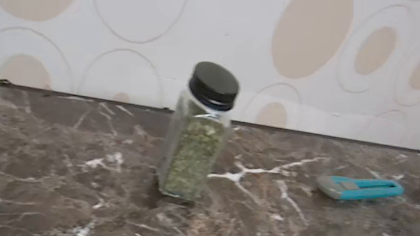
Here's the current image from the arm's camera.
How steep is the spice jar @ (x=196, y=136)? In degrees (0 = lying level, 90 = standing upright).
86 deg
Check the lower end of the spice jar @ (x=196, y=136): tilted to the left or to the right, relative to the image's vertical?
left
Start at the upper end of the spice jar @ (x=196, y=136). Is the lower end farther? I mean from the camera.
yes
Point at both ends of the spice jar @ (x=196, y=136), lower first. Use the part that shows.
(x=175, y=198) and (x=220, y=65)
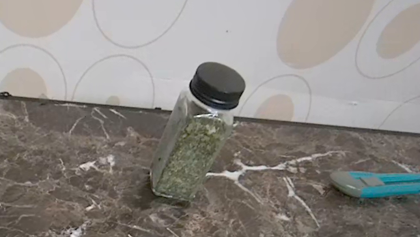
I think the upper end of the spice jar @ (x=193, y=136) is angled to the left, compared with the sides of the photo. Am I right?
no
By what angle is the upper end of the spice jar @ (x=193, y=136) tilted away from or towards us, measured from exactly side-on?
towards by 27 deg
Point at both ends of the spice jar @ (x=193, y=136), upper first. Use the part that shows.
(x=226, y=66) and (x=165, y=198)
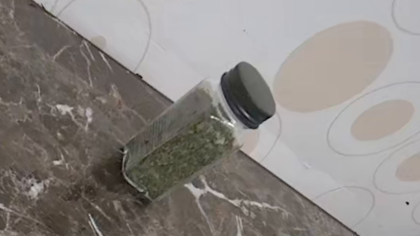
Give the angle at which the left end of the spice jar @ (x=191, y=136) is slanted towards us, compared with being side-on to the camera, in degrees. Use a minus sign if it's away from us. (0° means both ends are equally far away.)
-22
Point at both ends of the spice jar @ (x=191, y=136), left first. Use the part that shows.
(x=127, y=184) and (x=265, y=80)
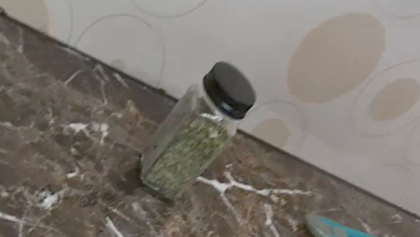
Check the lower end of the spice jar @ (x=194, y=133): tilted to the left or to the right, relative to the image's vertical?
left
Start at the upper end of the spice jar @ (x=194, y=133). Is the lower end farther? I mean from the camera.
yes
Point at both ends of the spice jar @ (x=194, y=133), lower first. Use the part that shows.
(x=150, y=189) and (x=242, y=73)
